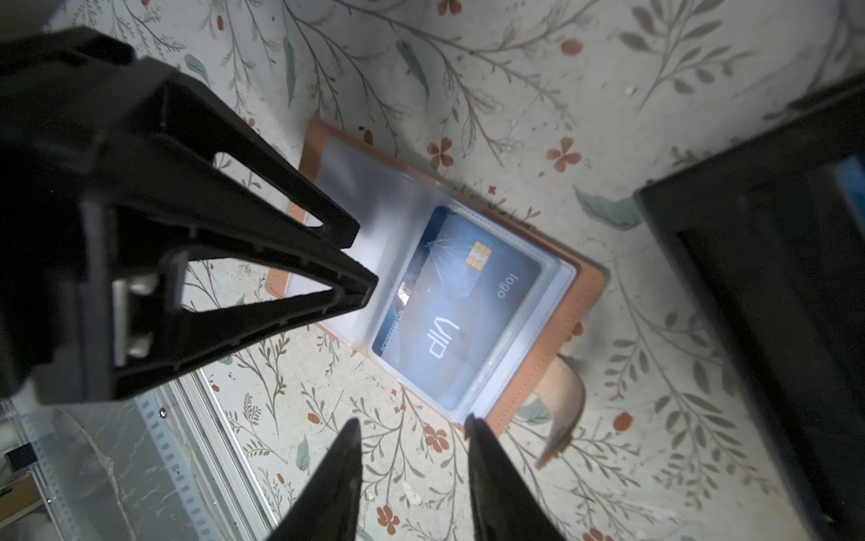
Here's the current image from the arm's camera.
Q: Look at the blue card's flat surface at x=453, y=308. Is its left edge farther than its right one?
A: Yes
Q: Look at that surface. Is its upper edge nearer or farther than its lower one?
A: Nearer
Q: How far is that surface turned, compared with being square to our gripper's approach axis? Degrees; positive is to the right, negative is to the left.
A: -22
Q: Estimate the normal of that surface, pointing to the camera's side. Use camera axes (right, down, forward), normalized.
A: x=-0.33, y=0.17, z=-0.93
